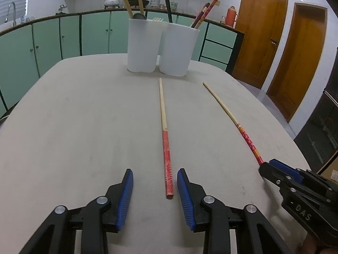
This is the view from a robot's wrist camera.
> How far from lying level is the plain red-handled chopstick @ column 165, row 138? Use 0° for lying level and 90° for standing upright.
1°
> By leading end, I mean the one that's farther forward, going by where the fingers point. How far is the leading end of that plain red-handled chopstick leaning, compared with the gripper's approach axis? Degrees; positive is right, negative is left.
-1
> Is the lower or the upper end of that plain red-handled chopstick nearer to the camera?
the lower end
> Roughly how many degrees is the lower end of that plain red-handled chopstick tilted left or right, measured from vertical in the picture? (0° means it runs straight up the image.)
right by 5°
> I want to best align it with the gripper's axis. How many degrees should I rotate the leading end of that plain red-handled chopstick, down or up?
turn it down by 30°
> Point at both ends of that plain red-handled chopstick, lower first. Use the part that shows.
column 170, row 199 and column 159, row 78
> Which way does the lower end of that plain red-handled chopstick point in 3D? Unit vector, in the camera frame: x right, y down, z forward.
(0.08, 0.67, -0.74)
